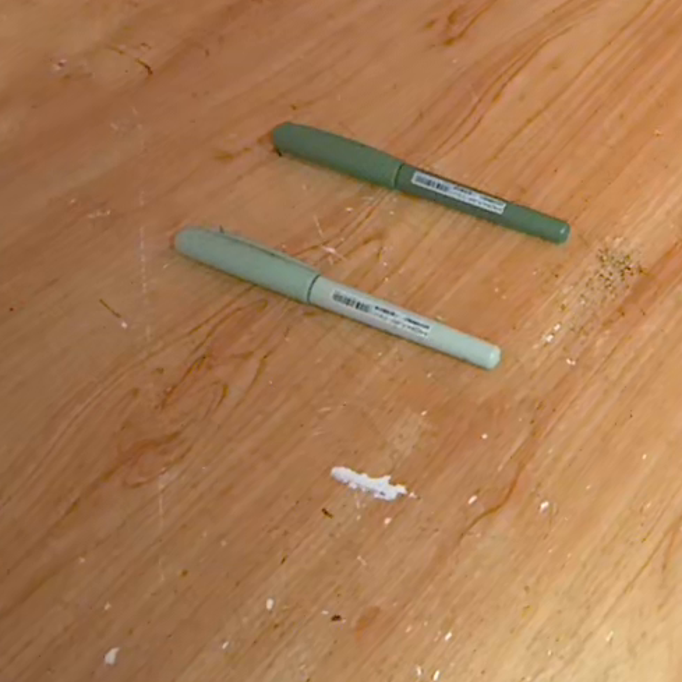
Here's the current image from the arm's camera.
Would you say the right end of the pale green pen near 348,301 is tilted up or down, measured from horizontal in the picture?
Down.
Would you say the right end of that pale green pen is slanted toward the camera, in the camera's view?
Yes.
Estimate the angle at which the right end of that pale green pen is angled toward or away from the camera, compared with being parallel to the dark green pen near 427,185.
0 degrees.
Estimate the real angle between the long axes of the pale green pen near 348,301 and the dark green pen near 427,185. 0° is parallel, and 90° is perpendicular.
2 degrees.
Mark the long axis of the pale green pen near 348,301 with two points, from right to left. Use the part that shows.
500,361 and 177,234
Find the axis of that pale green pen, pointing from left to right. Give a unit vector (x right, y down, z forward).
(0.89, 0.36, -0.28)
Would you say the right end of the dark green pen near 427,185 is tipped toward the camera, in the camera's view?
Yes.
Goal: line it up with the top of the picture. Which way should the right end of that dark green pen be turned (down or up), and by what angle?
Turn it up by 20 degrees.
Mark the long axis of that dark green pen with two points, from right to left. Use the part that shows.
568,235 and 272,129
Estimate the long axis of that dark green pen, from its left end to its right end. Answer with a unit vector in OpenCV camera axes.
(0.90, 0.33, -0.28)
